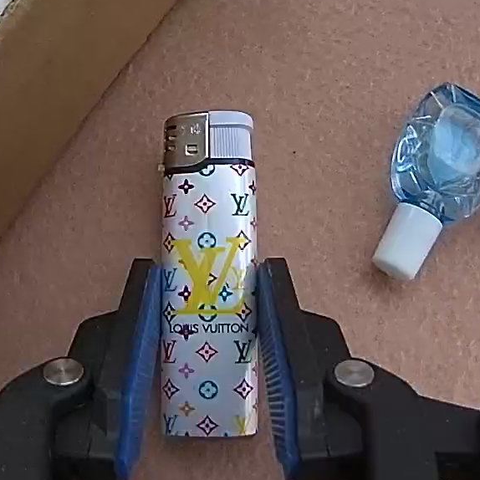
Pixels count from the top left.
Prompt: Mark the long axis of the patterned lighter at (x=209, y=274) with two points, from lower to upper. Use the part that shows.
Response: (x=211, y=436) and (x=206, y=111)

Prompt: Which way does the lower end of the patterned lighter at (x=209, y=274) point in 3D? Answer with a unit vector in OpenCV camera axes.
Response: (0.03, 1.00, -0.04)

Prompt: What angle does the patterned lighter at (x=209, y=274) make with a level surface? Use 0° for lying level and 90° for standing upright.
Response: 9°

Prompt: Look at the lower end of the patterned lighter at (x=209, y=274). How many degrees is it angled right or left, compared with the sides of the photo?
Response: 1° right

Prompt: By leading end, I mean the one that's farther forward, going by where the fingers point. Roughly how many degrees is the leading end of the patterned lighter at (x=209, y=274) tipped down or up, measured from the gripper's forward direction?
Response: 62° up

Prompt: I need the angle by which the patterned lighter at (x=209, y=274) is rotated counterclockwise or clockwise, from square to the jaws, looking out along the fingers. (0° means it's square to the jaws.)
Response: 1° counterclockwise

